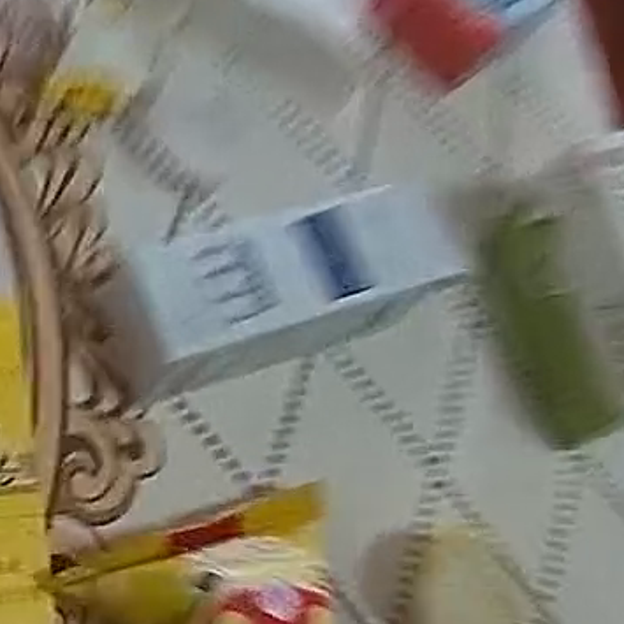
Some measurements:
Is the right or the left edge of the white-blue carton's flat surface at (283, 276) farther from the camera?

right

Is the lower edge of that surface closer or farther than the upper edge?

closer

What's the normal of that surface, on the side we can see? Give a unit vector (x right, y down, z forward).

[0.45, -0.38, -0.81]

